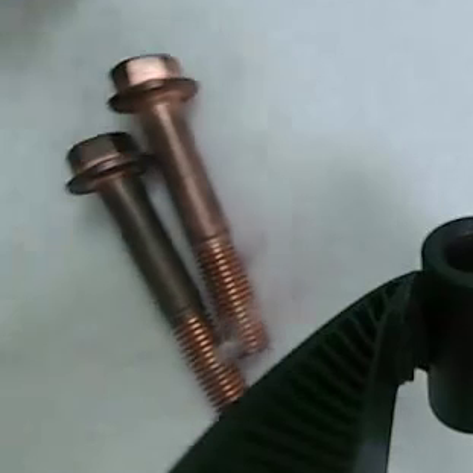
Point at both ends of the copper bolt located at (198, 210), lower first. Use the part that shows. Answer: (255, 353) and (137, 57)
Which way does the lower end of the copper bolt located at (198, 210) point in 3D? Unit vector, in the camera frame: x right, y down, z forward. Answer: x=0.35, y=0.94, z=-0.03
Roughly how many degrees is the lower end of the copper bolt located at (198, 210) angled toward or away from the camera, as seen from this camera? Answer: 5° toward
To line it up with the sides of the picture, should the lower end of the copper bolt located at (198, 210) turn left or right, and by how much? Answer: turn it 22° left
